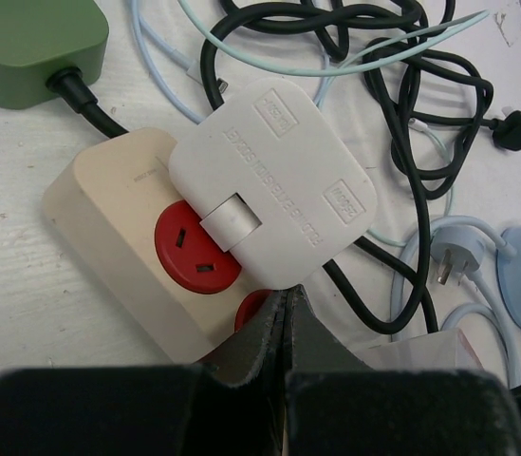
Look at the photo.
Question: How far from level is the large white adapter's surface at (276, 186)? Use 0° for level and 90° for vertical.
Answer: 42°

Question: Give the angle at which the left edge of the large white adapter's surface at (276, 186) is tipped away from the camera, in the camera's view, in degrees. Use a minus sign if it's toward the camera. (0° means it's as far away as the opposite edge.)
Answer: 5

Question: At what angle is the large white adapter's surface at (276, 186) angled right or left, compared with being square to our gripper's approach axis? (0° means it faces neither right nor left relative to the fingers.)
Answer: 0°

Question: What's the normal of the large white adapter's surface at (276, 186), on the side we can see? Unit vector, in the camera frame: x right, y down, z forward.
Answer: x=-0.12, y=0.18, z=-0.98

